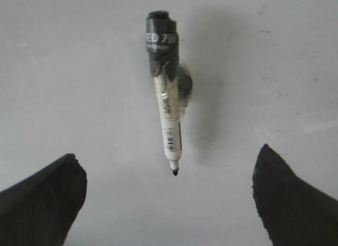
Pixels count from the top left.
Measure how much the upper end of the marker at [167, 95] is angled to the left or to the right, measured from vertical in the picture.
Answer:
5 degrees left.
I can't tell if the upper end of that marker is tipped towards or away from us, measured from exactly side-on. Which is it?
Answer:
Towards.
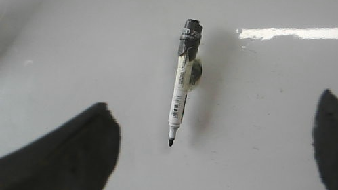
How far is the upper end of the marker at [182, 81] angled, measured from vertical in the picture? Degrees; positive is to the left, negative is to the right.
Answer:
-10
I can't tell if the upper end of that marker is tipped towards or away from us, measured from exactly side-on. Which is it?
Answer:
Towards.
